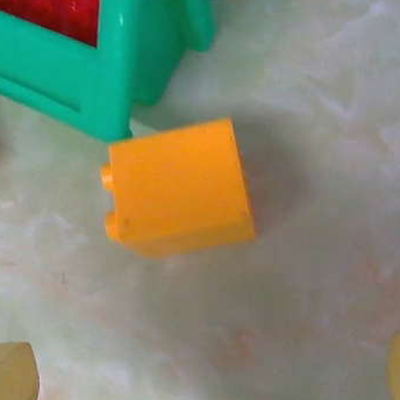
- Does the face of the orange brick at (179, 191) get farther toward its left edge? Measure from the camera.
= yes
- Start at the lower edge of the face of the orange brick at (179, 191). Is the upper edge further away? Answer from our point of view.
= yes
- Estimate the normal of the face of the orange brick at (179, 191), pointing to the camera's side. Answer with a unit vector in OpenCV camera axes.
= [-0.17, -0.24, -0.96]
